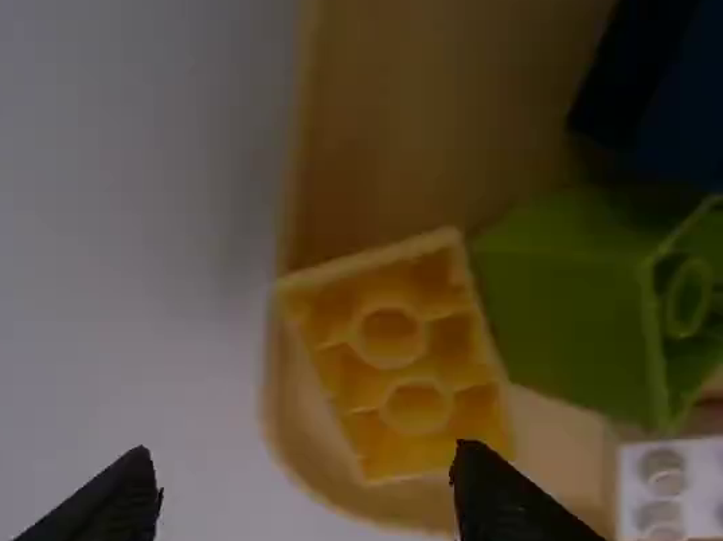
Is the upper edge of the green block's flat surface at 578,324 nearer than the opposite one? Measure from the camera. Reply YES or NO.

YES

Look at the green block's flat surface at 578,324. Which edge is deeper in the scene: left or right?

left

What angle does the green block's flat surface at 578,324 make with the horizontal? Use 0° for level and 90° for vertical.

38 deg

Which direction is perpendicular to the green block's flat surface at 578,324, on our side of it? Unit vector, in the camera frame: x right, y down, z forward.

(-0.63, 0.45, -0.63)

